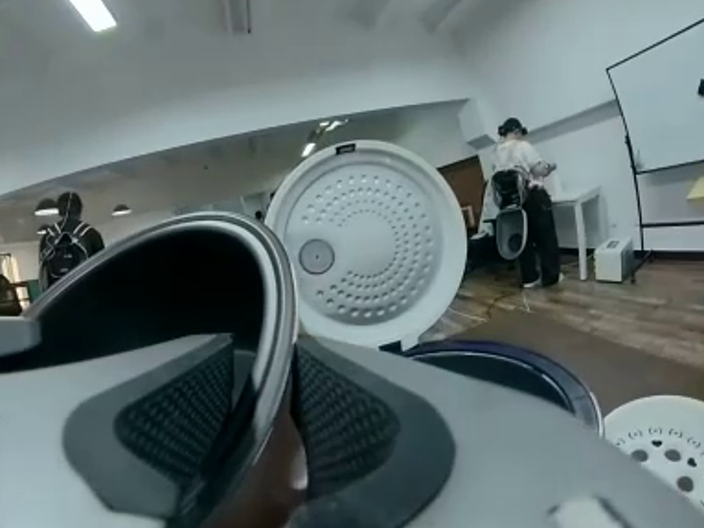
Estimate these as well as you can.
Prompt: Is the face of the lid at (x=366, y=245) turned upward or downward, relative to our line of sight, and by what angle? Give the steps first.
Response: Normal (right, down, forward): (0.23, 0.09, -0.97)
Result: 2° downward.

